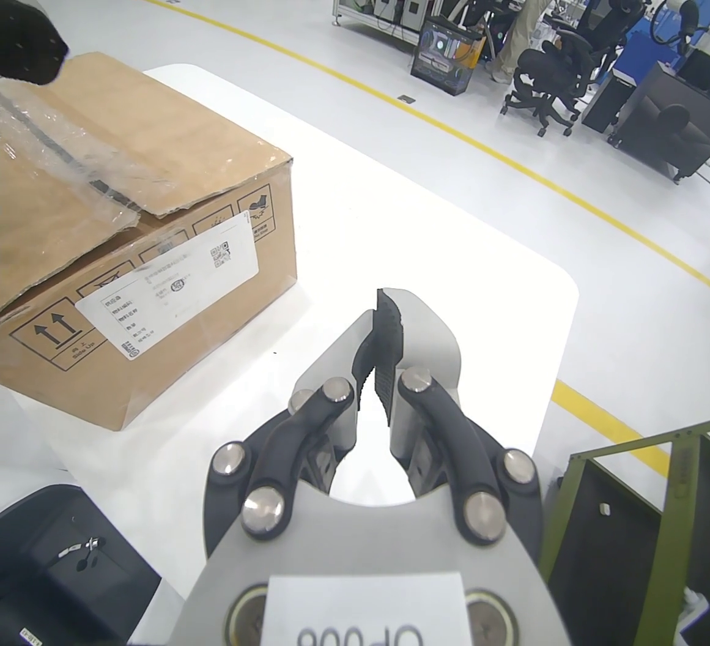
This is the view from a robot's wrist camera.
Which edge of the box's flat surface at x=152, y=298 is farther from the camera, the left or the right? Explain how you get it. Normal (right, down, forward): x=0.79, y=0.57, z=-0.24
Result: The right edge
